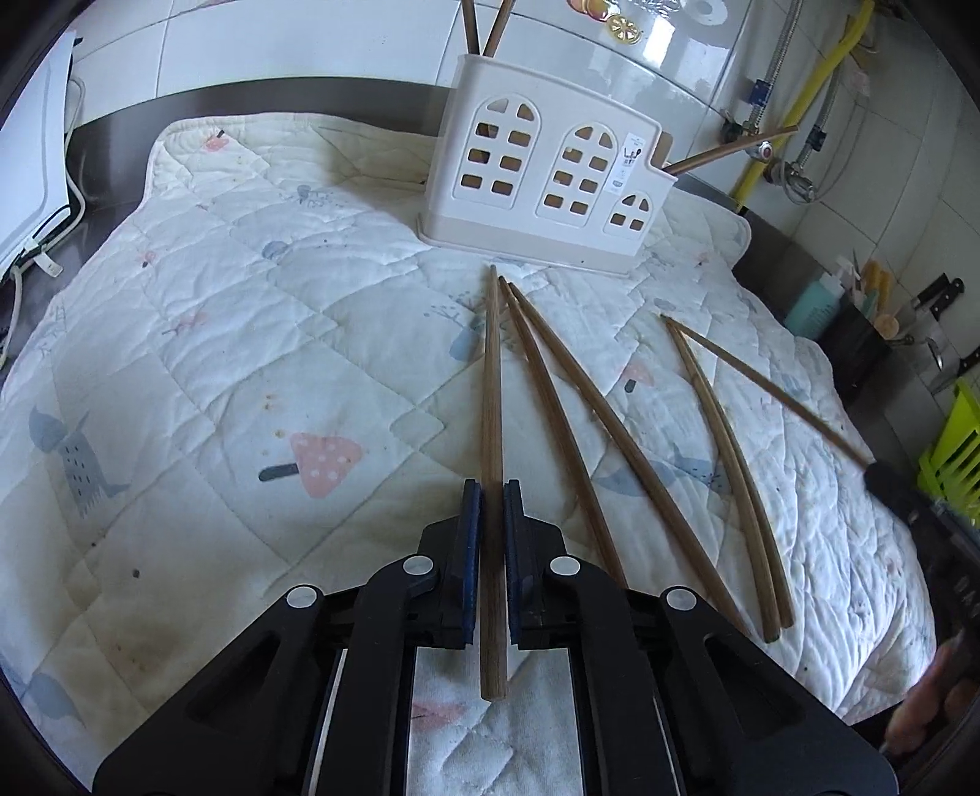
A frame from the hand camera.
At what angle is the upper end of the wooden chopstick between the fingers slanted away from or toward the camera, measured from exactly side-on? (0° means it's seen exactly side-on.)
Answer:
45° away
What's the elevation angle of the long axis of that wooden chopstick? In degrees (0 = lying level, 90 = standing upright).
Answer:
1°
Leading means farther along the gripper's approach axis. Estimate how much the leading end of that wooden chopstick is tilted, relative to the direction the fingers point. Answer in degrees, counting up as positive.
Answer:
30
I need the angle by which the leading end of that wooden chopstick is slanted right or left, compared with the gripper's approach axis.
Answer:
0°
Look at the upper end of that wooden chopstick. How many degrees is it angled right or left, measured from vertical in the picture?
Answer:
0°
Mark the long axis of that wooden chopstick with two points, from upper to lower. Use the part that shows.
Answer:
column 491, row 266 and column 493, row 700
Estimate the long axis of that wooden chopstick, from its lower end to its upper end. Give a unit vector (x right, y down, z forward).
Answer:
[0.00, -0.72, 0.69]
